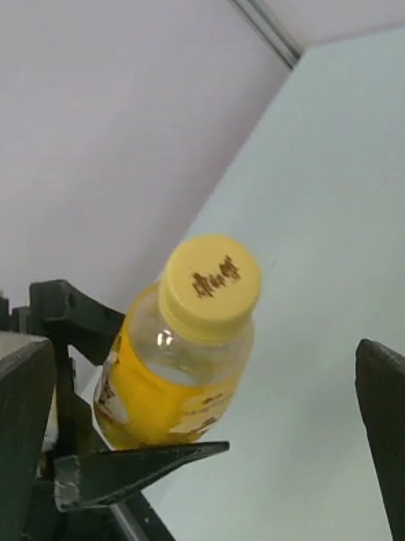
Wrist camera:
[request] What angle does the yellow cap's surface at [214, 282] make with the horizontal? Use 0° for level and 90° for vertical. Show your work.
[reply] Normal (right, down, forward): x=0.09, y=-0.32, z=-0.94
Up: x=-0.70, y=-0.51, z=-0.51
Result: 55 degrees
